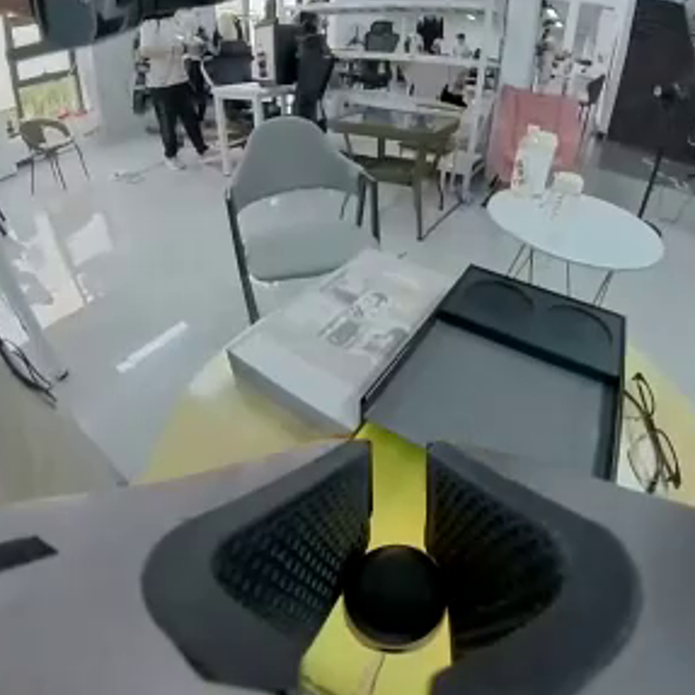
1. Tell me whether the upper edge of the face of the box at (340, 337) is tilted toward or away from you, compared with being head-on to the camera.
Away.
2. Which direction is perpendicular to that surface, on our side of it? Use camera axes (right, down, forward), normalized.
(0.00, -0.69, -0.73)
